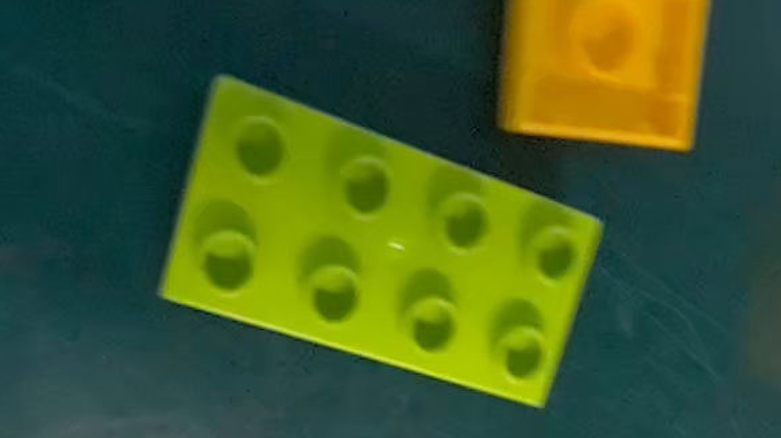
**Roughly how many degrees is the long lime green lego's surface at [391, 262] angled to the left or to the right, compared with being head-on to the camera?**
To the right by 10 degrees

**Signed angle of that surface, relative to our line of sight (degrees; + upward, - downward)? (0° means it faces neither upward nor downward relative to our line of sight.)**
-7

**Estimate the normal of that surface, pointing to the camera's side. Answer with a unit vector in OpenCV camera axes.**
x=0.18, y=0.08, z=-0.98

